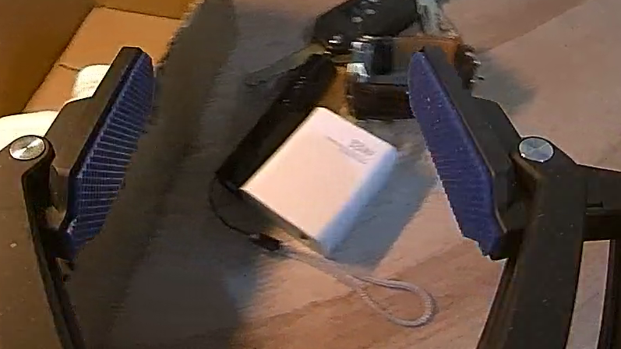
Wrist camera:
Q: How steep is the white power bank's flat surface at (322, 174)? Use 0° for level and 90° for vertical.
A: 1 deg
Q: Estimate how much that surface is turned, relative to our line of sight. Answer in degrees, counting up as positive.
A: 24
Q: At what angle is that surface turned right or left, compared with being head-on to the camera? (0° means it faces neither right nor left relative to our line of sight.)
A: 4 deg left
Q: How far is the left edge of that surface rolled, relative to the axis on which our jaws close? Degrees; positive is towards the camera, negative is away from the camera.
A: -8
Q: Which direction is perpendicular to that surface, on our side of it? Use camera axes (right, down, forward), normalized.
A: x=-0.08, y=-0.41, z=-0.91
